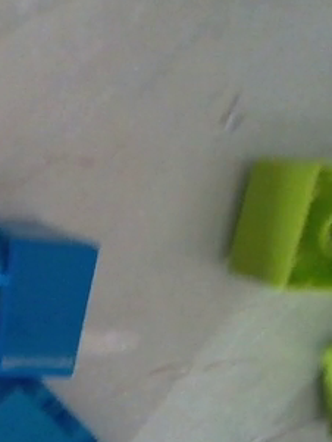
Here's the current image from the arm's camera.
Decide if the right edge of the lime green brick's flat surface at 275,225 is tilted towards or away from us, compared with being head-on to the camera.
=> Towards
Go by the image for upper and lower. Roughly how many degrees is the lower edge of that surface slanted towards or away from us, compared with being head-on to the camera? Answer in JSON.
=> {"direction": "towards", "degrees": 6}
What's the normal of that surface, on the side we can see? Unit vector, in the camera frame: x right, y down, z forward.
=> [-0.82, -0.08, -0.57]
